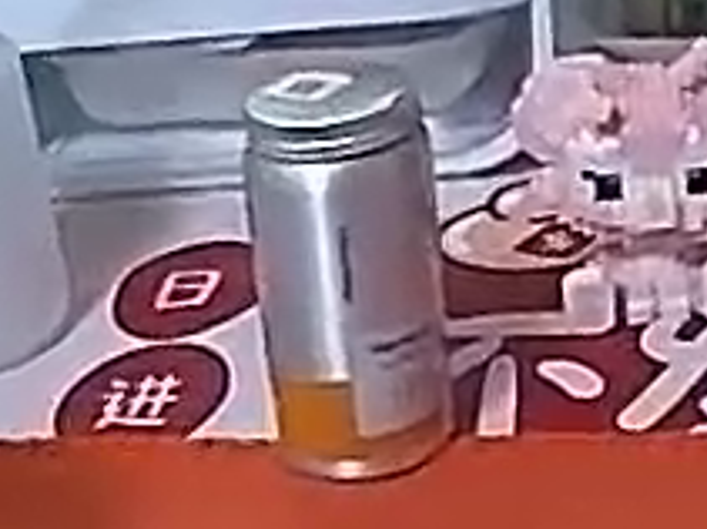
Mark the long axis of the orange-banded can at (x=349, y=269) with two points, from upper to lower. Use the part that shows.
(x=330, y=64) and (x=371, y=475)

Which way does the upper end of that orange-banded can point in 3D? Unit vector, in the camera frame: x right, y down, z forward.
(-0.11, -0.93, -0.35)

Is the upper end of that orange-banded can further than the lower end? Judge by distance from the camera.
No.

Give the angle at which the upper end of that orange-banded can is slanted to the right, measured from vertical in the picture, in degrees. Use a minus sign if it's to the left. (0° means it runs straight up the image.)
-6

